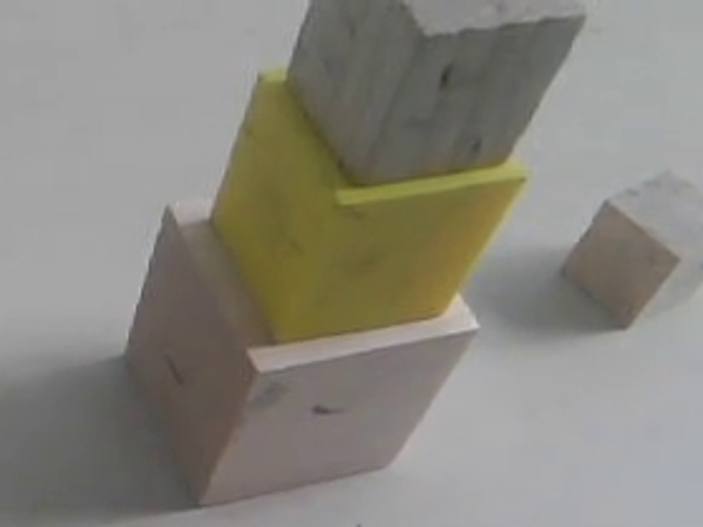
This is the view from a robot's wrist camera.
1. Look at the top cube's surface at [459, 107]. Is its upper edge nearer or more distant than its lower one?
nearer
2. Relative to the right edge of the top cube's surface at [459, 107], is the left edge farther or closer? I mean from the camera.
closer
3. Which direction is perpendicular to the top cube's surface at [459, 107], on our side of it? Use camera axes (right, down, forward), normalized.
[0.42, 0.69, -0.59]
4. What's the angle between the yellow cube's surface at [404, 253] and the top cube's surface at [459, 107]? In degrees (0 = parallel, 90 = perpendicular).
0 degrees
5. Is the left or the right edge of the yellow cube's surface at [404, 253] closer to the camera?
left
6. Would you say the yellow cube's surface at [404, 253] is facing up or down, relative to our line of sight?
down
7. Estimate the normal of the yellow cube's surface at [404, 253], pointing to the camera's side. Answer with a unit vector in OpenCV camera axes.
[0.42, 0.69, -0.59]
